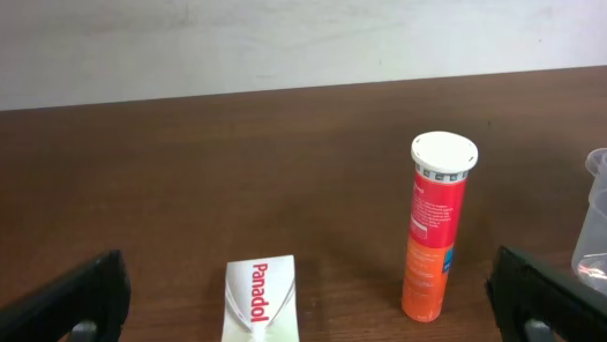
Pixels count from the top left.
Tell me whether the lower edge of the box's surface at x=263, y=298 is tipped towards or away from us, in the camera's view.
Towards us

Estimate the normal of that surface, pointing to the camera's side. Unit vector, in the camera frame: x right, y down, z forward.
(-0.06, -0.83, -0.56)

